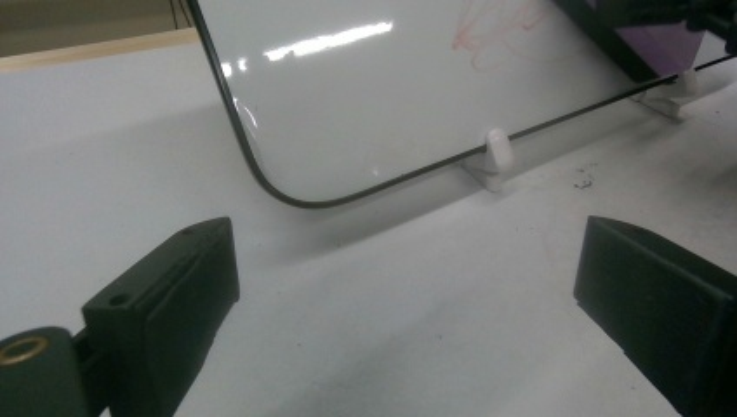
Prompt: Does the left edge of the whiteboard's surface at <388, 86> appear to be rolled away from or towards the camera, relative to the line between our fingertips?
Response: Towards the camera

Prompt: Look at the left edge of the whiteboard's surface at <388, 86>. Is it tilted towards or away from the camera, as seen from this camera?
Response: Towards the camera

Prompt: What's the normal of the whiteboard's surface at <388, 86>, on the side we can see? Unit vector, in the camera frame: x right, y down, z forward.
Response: x=0.37, y=0.04, z=-0.93

